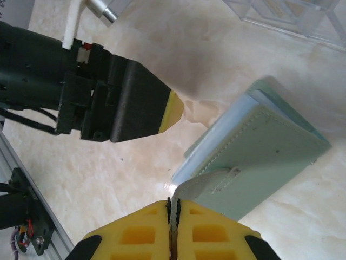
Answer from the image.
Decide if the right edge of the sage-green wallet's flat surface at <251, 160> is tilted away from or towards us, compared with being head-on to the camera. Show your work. Normal (right, down, forward): x=0.29, y=0.58, z=-0.76
Result: Away
